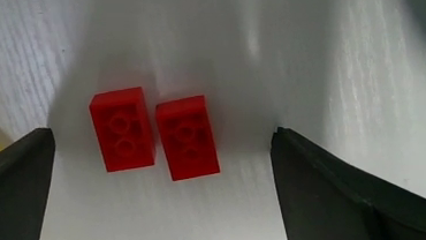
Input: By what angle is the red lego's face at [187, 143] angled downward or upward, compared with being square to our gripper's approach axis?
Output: 34 degrees upward
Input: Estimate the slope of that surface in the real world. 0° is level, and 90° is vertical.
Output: 4 degrees
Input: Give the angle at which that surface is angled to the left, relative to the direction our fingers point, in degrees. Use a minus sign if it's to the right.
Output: 5
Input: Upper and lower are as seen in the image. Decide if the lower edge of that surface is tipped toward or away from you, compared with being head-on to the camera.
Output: Away from me
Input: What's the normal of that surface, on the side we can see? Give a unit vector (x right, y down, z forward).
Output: [0.03, 0.36, -0.93]
